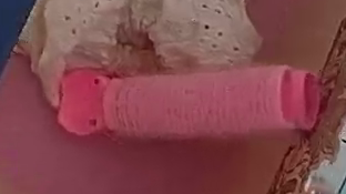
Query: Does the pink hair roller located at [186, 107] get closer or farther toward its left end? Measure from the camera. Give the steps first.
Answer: Ends: left [52, 104]; right [321, 100]
Axis, right to left (right, down, forward): x=-0.70, y=0.03, z=0.71
Result: Farther
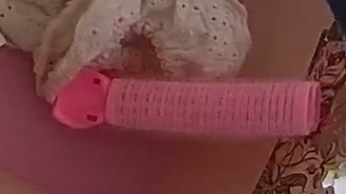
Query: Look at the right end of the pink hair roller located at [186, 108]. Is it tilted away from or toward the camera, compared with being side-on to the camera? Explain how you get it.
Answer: Ends: right [320, 110]; left [54, 93]
Axis, left to right (right, down, forward): x=0.89, y=0.09, z=-0.44
Result: Toward
